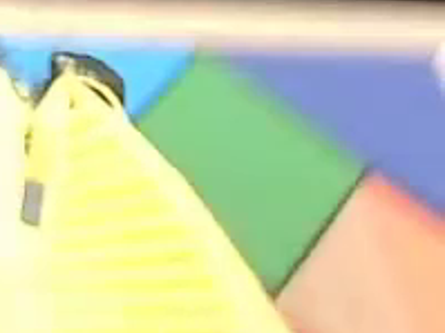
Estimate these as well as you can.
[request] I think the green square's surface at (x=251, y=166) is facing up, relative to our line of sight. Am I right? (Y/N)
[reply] Y
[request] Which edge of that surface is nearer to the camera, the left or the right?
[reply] left
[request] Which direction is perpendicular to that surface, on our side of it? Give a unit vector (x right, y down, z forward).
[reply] x=0.39, y=-0.39, z=-0.84
